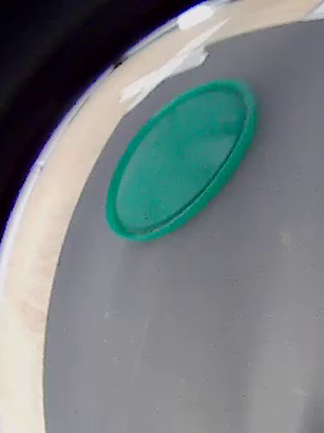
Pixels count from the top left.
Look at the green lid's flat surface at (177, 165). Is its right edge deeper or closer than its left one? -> closer
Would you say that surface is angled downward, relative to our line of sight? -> no
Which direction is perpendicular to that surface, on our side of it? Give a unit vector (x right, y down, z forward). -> x=-0.62, y=-0.32, z=-0.72
